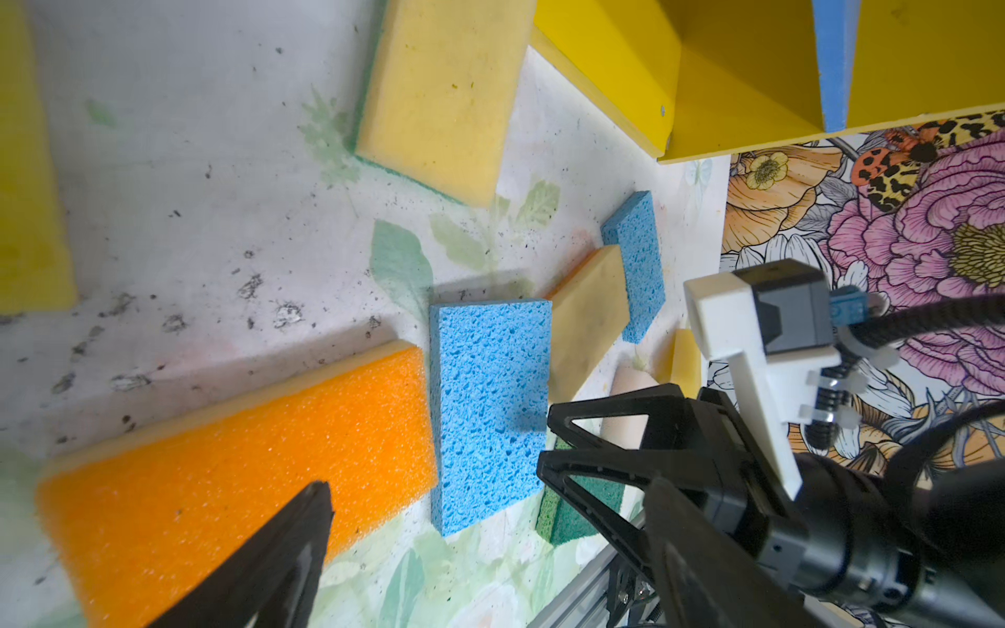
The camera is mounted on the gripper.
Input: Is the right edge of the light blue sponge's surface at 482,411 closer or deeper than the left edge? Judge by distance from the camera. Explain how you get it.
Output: Normal (right, down, forward): (0.58, 0.16, -0.80)
Result: deeper
